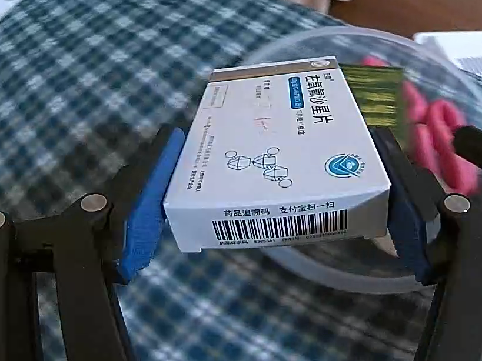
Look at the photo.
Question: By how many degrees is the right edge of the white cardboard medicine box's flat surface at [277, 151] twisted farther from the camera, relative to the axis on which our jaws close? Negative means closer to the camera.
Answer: -6

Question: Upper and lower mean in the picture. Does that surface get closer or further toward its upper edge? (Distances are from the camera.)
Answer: Further.

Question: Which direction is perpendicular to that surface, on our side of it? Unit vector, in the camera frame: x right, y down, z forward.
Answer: (-0.14, -0.76, -0.64)

